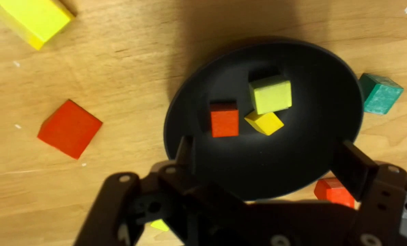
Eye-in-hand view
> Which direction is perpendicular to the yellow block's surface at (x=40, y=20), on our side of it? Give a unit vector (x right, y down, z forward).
[0.50, 0.23, -0.84]
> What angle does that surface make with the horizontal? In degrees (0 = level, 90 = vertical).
33°
